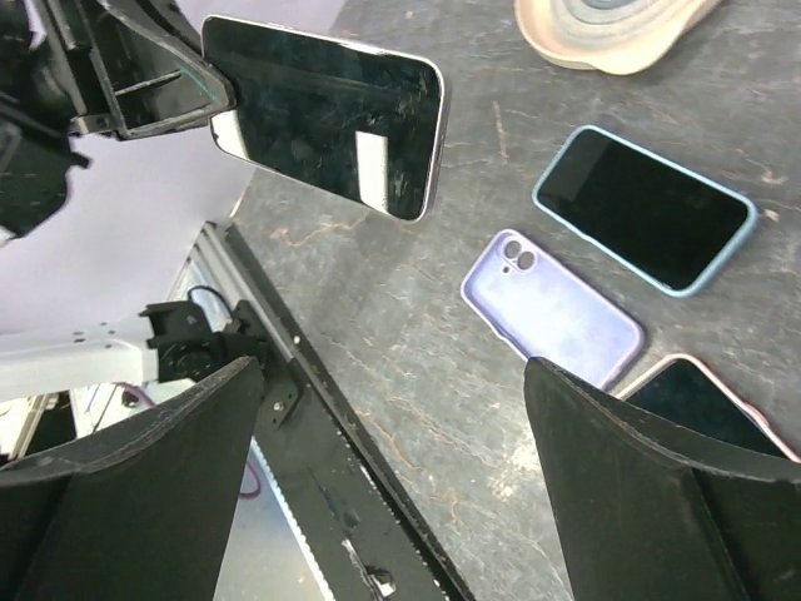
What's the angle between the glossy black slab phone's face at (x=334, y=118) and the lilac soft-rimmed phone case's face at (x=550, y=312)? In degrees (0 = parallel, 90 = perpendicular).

37 deg.

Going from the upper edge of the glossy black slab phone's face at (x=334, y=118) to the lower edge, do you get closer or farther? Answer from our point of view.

Farther.

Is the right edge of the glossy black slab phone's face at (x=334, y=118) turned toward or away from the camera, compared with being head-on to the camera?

Toward the camera.

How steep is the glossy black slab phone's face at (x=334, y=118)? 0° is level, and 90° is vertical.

36 deg.

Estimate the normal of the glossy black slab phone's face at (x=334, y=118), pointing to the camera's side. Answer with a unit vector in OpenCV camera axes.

x=-0.53, y=0.42, z=-0.73

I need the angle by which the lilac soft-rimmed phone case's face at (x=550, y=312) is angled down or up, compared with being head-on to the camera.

12 deg up.

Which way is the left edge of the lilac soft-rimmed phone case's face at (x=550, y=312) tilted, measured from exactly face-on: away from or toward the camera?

Away from the camera.

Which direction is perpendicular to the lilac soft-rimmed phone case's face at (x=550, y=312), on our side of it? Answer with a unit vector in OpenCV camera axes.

x=-0.65, y=-0.20, z=-0.73

